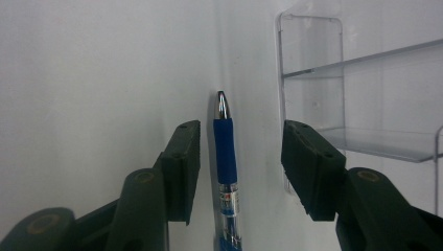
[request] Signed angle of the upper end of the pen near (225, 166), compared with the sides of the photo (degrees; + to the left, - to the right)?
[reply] 4
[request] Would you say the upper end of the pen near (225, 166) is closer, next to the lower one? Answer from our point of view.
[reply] Yes.
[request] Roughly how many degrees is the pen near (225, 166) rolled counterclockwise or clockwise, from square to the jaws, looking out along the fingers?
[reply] 5° counterclockwise.
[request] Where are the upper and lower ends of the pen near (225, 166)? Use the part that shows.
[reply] (220, 91) and (232, 250)
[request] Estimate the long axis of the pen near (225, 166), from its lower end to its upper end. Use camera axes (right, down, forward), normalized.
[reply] [-0.07, -0.99, -0.09]
